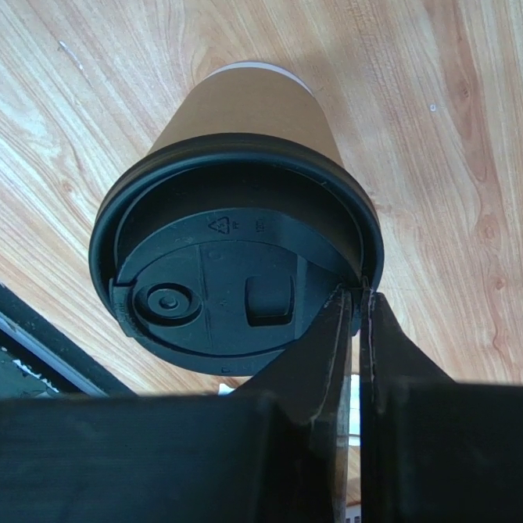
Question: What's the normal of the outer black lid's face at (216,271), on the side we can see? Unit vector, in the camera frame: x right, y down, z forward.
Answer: x=0.01, y=0.64, z=-0.77

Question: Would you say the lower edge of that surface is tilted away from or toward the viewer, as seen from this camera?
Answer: away

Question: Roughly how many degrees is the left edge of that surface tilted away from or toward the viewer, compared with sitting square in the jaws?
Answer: toward by 9°

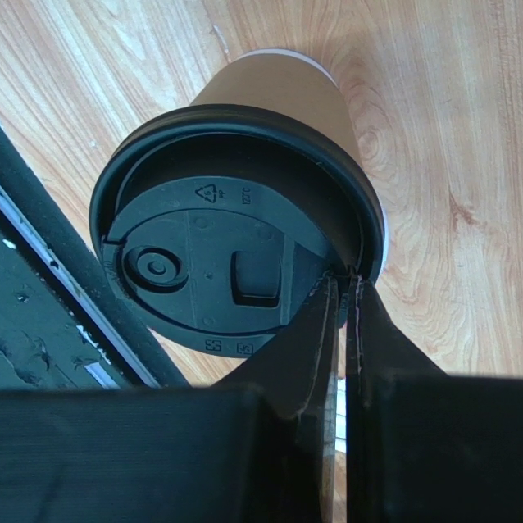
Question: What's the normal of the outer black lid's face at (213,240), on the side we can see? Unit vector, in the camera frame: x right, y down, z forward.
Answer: x=-0.18, y=0.62, z=-0.76

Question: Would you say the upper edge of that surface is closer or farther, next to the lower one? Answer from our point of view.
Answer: closer

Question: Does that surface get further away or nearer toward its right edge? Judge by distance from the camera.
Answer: nearer

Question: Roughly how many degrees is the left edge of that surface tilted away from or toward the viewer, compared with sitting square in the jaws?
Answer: away by 3°

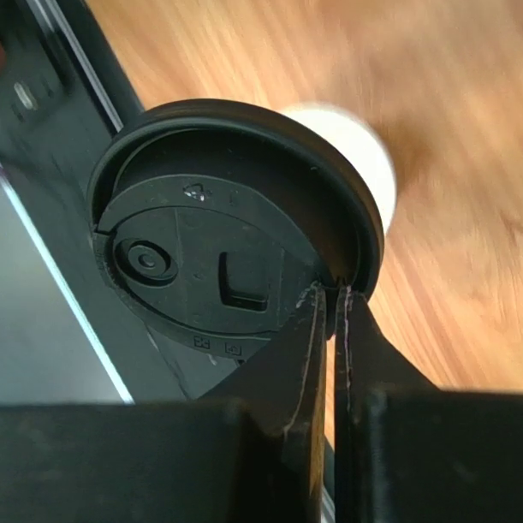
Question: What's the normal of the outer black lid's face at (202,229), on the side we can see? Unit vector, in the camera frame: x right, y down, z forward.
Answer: x=-0.28, y=0.63, z=-0.72

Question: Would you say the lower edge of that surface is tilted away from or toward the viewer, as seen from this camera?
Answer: away

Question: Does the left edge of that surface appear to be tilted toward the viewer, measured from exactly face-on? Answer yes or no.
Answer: no

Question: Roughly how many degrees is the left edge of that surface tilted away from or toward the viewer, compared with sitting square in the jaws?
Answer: away by 11°

